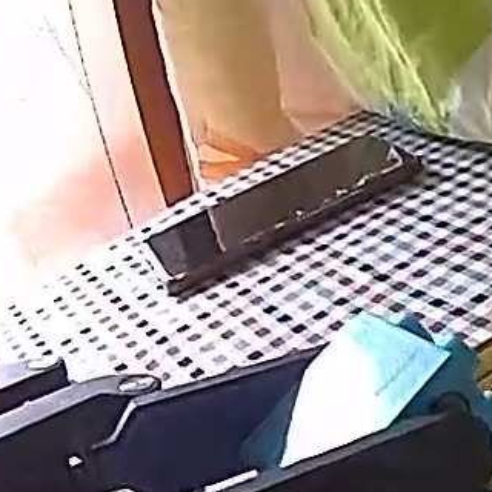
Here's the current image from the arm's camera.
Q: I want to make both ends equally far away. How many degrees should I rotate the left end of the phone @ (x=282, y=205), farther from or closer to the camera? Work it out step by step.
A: Ends: left (x=158, y=269); right (x=410, y=144)
Axis, right to left (right, down, forward): [-0.89, 0.42, -0.19]
Result: Turn it farther from the camera by 14 degrees.
